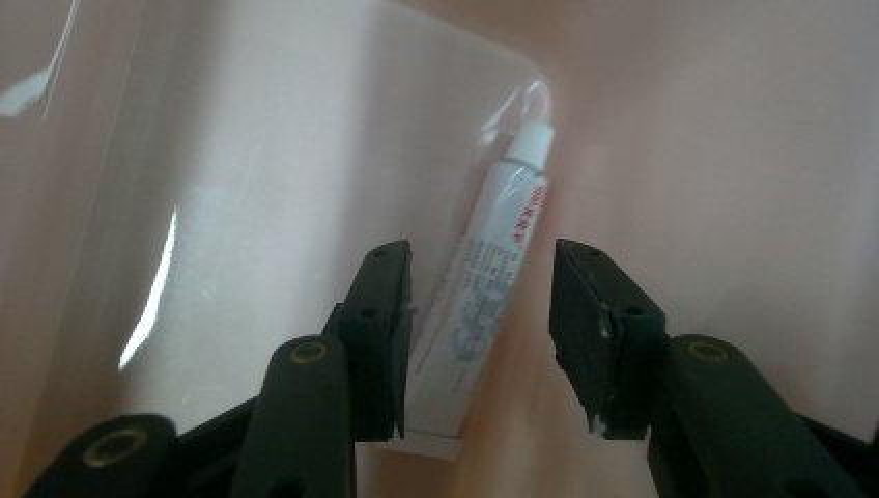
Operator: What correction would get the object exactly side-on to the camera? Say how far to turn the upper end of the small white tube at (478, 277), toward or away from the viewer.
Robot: turn it toward the viewer by 1 degree
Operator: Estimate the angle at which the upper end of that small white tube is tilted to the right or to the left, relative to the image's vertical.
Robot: right by 22 degrees
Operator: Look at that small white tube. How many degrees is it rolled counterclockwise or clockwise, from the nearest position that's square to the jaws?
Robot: CW by 23 degrees
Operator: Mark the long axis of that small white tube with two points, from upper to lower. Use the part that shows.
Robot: (539, 122) and (416, 434)
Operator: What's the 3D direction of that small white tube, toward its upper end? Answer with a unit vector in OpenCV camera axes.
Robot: [0.37, -0.93, 0.03]
